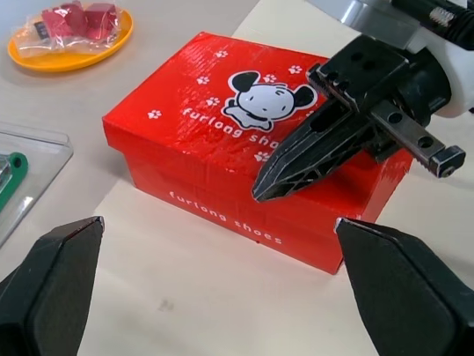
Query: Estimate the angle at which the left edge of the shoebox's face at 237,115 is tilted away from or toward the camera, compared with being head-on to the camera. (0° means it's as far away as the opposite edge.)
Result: Away from the camera by 5 degrees.
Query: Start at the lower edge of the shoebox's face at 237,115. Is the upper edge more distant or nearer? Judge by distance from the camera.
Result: More distant.
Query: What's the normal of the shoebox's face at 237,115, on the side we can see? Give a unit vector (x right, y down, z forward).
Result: [-0.05, -0.67, -0.74]
